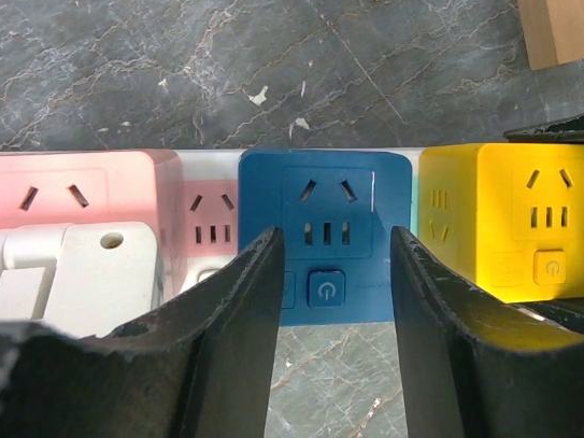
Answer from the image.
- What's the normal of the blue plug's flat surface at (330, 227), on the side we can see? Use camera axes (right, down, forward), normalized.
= x=0.09, y=0.15, z=-0.98
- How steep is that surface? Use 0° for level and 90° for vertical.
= 2°.
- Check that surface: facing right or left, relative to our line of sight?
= Right.
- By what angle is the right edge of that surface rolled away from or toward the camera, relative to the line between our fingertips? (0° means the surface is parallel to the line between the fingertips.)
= Away by 11°.
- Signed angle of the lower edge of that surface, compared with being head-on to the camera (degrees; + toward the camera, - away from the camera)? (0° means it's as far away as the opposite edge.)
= -10
